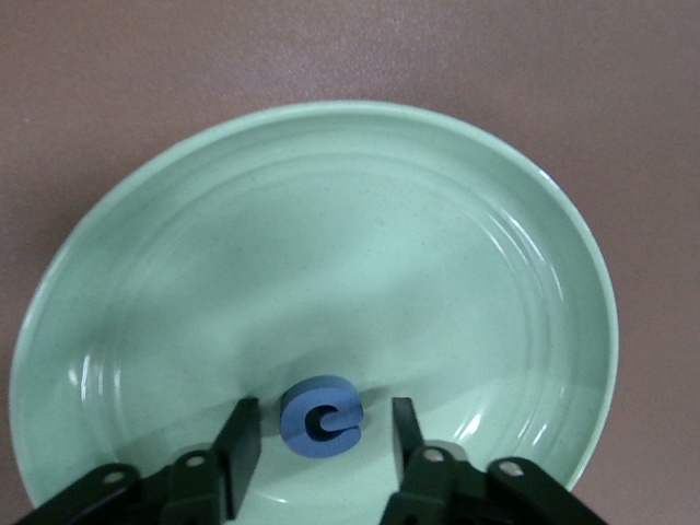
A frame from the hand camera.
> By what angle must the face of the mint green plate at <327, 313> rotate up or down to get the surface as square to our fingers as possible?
turn it up by 10 deg
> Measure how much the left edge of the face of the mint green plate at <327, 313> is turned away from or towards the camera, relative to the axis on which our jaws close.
towards by 10 deg
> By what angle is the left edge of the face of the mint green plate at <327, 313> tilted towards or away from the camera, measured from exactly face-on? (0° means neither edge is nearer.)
towards by 8 deg
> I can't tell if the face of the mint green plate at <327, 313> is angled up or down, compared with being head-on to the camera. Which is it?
down
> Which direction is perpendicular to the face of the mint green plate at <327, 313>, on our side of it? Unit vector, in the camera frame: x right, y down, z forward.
(0.17, 0.27, -0.95)
